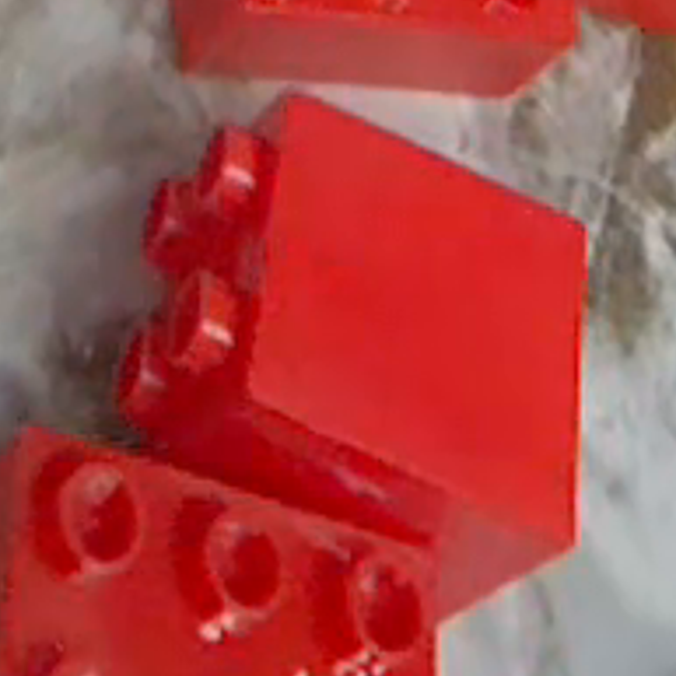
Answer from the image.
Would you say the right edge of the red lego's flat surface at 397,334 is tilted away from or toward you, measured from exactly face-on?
Away from me.
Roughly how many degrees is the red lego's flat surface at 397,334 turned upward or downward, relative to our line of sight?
Upward by 19 deg.
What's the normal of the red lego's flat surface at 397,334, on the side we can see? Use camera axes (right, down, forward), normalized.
(0.46, -0.28, -0.84)
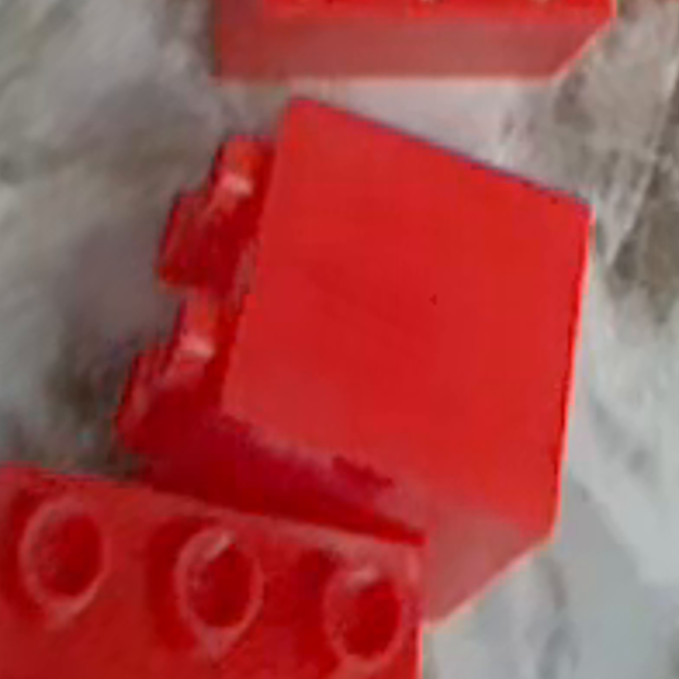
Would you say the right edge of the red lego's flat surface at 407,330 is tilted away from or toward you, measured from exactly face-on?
Away from me.
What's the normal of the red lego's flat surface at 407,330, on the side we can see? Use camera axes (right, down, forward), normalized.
(0.35, -0.30, -0.89)
